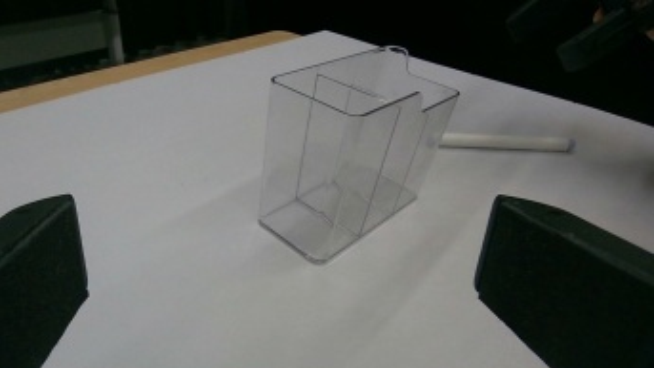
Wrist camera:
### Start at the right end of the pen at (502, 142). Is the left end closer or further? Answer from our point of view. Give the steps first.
Ends: left (440, 140); right (574, 145)
Axis, right to left (right, down, forward): (-0.96, -0.03, -0.27)
Result: closer

